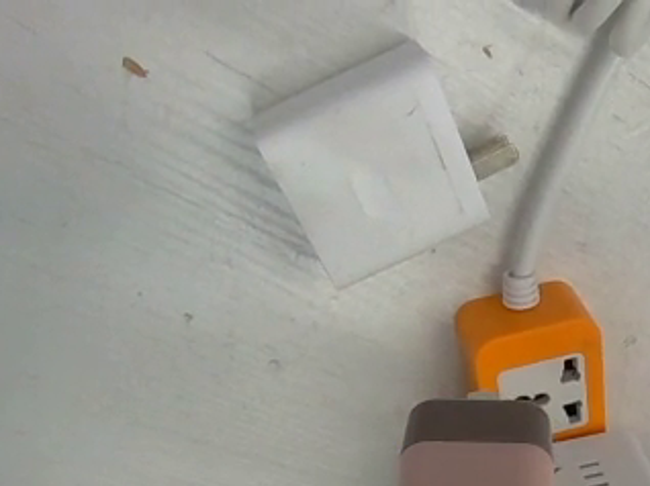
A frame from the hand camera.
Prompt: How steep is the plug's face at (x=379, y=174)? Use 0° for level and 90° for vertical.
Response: 1°

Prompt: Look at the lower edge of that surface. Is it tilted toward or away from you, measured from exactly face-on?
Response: away

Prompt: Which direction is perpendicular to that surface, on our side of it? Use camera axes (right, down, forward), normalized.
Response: x=0.07, y=0.36, z=-0.93

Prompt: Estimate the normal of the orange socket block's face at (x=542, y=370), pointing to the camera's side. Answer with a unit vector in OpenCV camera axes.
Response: x=0.06, y=0.35, z=-0.93

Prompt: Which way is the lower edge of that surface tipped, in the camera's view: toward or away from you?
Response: away

